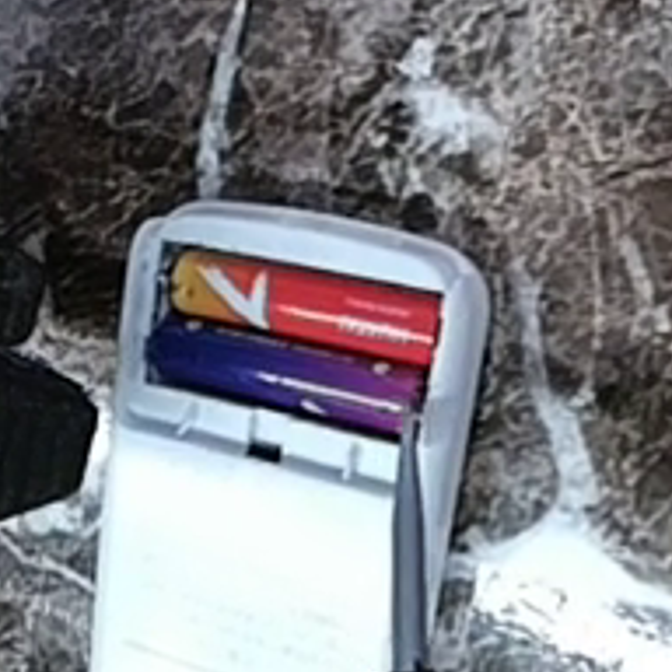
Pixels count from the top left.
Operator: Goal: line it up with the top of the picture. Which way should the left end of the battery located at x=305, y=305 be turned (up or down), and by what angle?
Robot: Turn it down by 11°.
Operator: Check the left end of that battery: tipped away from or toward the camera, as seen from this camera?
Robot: Away.
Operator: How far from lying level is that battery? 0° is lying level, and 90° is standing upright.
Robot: 0°.
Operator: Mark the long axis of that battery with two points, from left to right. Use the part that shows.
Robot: x=170, y=279 and x=439, y=333
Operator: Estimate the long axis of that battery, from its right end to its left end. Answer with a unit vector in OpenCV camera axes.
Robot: [-0.90, -0.19, 0.39]
